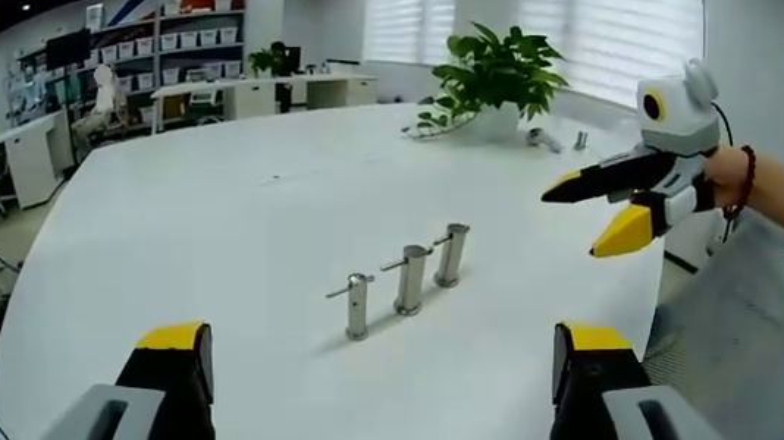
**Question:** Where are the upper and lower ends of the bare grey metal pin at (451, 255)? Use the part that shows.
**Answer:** (456, 223) and (445, 287)

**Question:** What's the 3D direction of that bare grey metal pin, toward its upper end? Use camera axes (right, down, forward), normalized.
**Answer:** x=0.05, y=-0.88, z=-0.47

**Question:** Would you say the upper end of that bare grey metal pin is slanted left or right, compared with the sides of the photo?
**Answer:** right

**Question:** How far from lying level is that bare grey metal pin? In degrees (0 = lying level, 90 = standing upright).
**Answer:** 88°

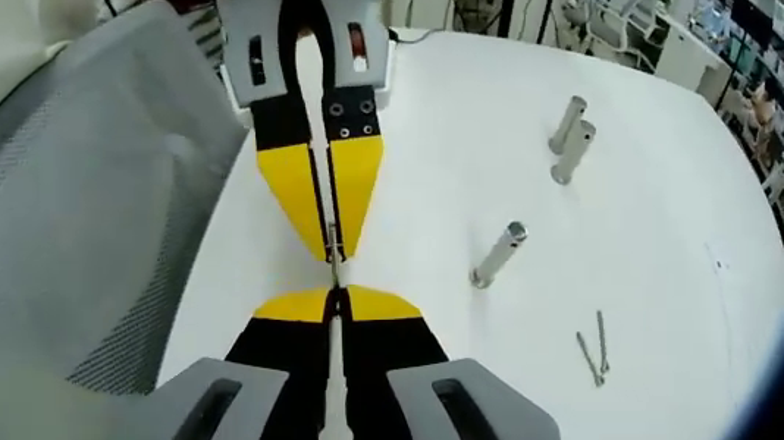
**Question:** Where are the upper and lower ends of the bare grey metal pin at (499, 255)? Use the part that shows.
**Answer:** (522, 223) and (475, 285)

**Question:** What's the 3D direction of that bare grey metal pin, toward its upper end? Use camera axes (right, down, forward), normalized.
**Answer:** x=0.11, y=-0.56, z=-0.82

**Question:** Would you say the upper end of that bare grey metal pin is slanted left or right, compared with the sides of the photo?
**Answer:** right

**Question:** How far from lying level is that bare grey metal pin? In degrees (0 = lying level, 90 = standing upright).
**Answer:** 89°

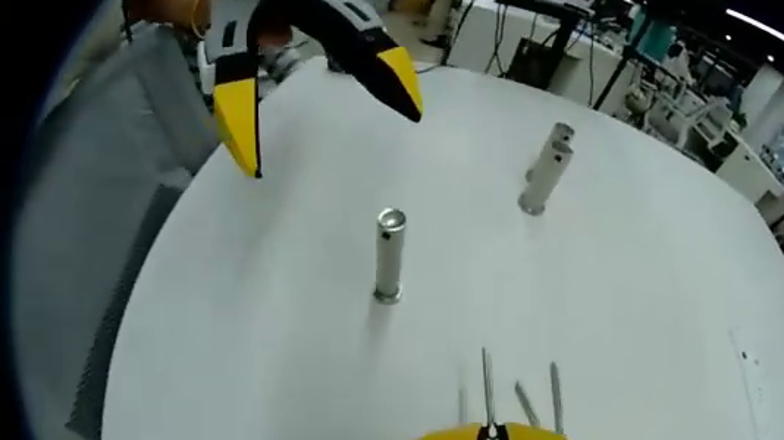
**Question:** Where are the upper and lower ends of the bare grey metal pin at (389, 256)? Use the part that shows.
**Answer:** (393, 209) and (387, 303)

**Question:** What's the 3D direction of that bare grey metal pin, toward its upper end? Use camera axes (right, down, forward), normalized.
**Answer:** x=0.05, y=-0.69, z=-0.72

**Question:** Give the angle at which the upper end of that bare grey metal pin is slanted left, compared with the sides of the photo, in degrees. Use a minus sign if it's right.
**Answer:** -4

